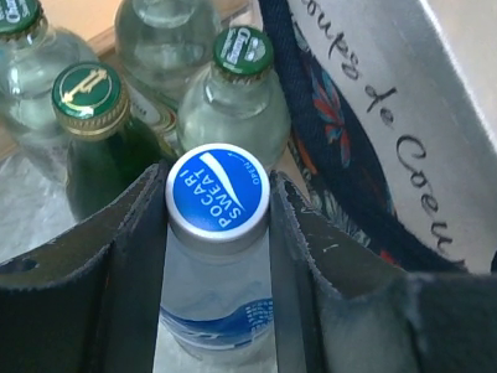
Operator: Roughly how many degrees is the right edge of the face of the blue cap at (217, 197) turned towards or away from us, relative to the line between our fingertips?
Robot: 1 degree away
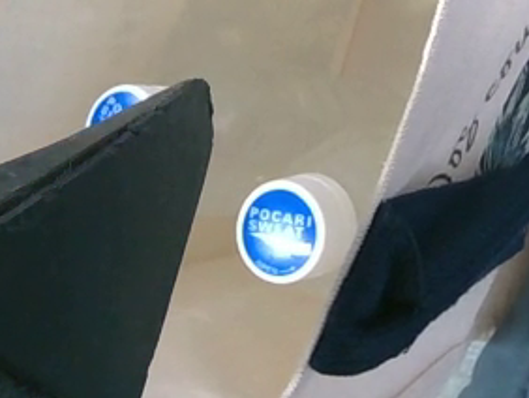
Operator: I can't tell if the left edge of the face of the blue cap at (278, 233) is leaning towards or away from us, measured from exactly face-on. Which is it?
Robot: Away
